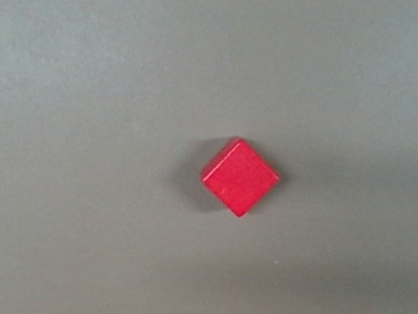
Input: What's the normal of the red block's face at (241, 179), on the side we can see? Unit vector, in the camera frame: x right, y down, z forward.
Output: [0.07, 0.09, -0.99]
